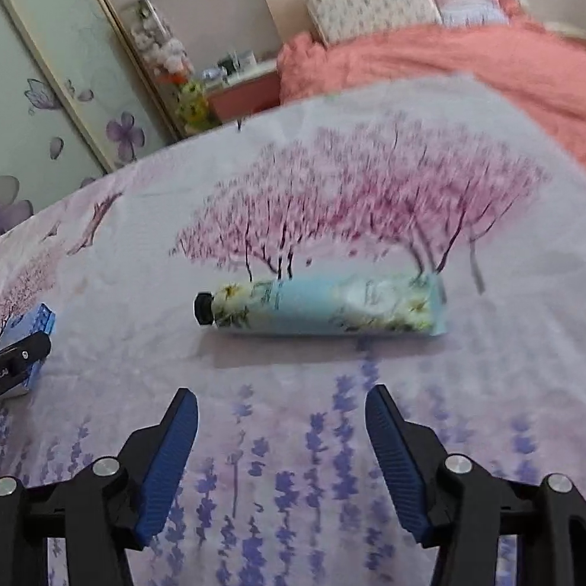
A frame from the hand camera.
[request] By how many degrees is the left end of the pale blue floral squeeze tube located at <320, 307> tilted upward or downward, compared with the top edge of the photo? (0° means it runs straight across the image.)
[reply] 0 degrees
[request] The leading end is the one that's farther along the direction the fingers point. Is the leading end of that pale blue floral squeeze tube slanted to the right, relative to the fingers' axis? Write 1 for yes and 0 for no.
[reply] 0
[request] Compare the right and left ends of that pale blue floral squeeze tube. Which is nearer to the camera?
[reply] Right
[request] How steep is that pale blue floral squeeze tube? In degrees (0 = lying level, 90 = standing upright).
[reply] 6 degrees
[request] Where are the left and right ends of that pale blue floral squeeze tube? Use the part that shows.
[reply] <194, 306> and <446, 307>
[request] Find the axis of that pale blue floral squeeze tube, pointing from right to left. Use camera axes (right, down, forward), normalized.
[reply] (-0.97, 0.01, 0.24)
